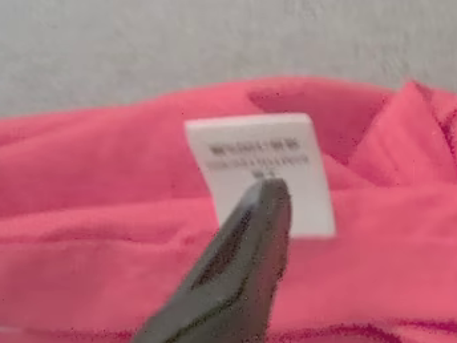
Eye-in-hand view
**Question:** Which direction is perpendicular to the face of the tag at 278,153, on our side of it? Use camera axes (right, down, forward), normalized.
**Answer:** [-0.21, 0.66, -0.72]

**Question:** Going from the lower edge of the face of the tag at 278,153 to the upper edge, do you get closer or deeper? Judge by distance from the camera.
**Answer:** closer

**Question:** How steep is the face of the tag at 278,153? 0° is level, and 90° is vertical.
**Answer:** 76°

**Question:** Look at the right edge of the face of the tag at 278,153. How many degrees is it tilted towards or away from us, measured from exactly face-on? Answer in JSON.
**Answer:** {"direction": "towards", "degrees": 12}

